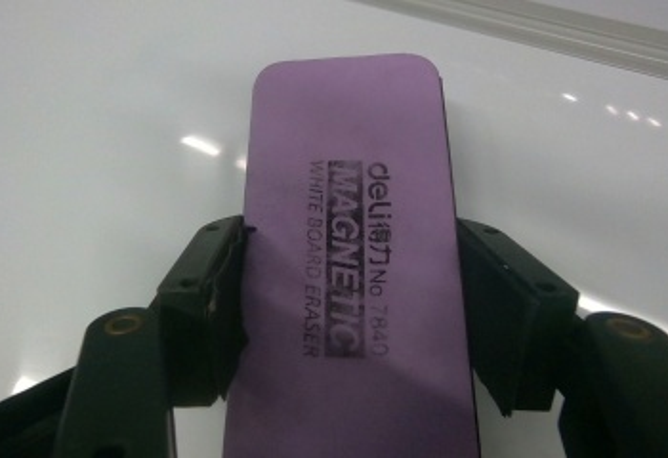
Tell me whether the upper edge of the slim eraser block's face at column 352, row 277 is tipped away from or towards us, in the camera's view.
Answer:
Away from us
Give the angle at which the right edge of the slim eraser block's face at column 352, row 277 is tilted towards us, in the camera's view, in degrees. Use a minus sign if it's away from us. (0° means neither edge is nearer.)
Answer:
0
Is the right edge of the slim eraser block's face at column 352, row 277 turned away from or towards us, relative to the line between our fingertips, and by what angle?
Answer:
Towards us by 7°
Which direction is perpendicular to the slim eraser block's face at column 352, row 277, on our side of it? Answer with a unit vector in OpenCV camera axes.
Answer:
(-0.04, -0.29, -0.96)
